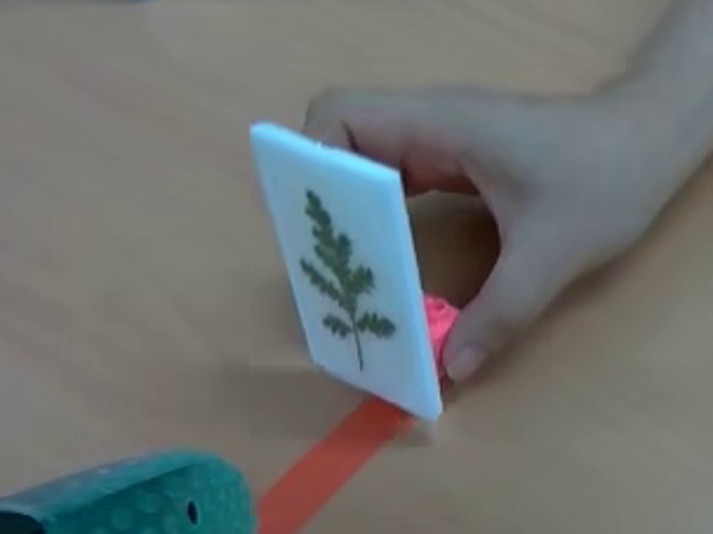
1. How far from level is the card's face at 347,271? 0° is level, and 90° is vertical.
76°.
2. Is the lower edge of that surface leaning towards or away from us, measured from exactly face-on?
Away from us.
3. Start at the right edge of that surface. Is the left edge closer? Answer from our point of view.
No.
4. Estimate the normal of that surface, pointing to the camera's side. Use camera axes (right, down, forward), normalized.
x=-0.64, y=0.48, z=-0.60
